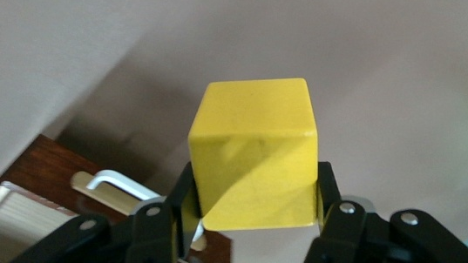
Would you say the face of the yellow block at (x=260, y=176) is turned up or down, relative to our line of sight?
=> down
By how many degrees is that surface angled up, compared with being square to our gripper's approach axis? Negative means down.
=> -13
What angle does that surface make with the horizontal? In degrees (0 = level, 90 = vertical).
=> 7°
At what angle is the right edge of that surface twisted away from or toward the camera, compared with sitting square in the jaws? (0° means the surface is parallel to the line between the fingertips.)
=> 0°
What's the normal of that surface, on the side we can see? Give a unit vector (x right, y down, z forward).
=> [-0.12, 0.53, -0.84]
